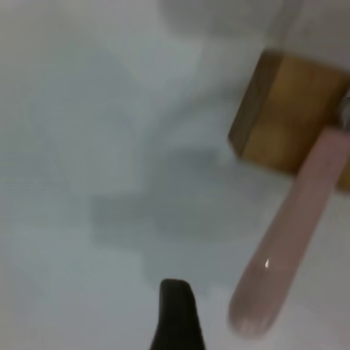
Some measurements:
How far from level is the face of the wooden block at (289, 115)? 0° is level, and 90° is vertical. 4 deg
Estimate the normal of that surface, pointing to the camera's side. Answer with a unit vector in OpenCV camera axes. [-0.03, 0.23, -0.97]
